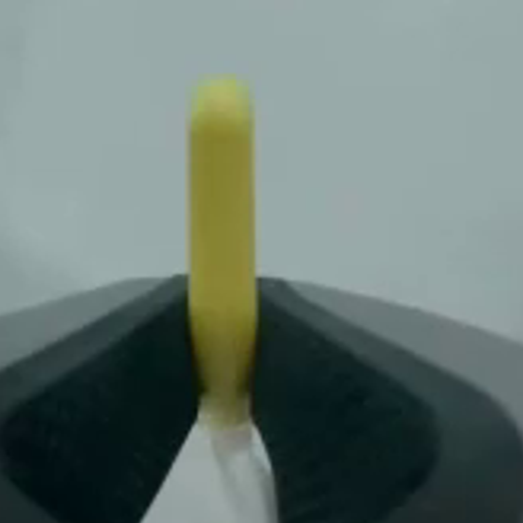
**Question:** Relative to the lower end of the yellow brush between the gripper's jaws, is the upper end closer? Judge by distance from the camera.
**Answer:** yep

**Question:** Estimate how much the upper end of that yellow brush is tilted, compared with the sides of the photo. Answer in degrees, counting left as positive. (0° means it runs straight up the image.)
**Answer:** 0

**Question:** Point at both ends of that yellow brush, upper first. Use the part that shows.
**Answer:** (x=222, y=81) and (x=224, y=423)

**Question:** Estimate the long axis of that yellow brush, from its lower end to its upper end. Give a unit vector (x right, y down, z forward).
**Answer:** [0.01, -0.89, -0.45]

